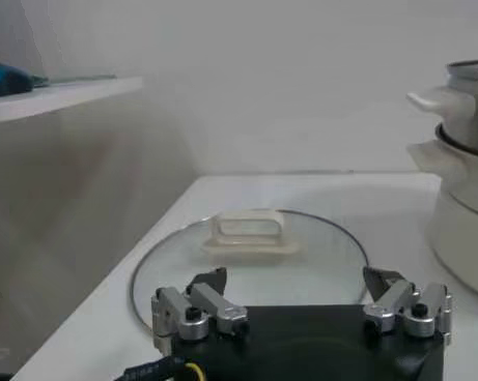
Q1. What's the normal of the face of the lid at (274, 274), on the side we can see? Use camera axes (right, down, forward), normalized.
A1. [-0.10, -0.91, -0.41]

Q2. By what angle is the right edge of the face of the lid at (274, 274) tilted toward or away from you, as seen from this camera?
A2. toward by 5 degrees

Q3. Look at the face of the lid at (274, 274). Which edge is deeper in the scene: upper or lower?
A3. upper

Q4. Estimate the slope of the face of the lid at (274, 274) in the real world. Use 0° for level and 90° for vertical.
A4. 2 degrees

